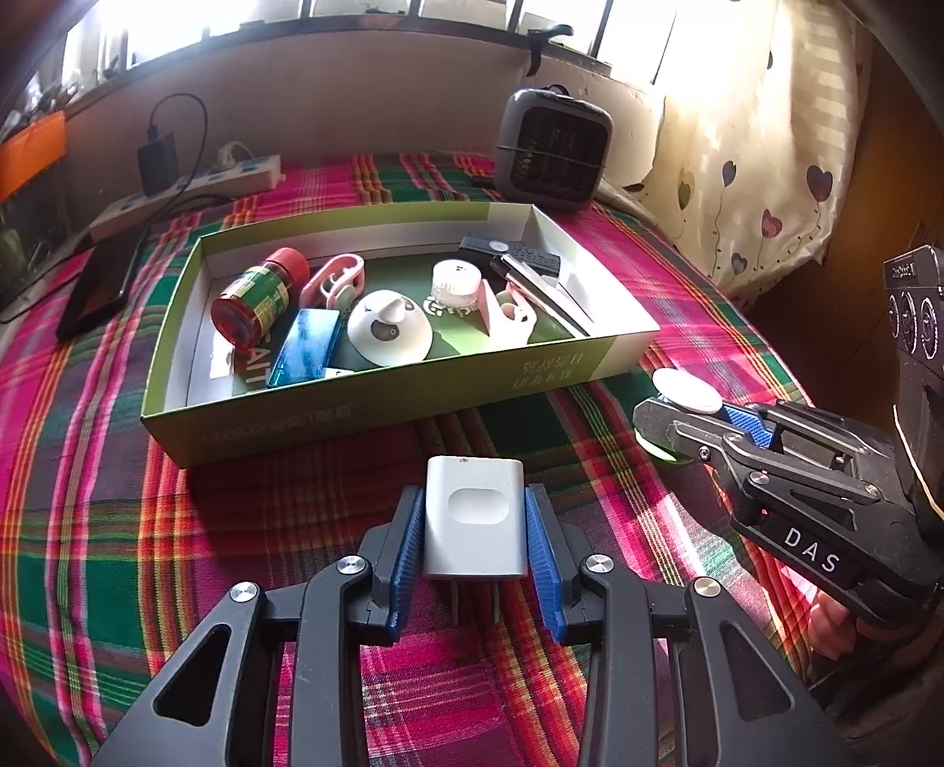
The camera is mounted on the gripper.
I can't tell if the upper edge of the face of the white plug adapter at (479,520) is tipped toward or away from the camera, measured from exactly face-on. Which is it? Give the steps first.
Normal (right, down, forward): x=0.11, y=-0.59, z=-0.80
Result: Away from the camera
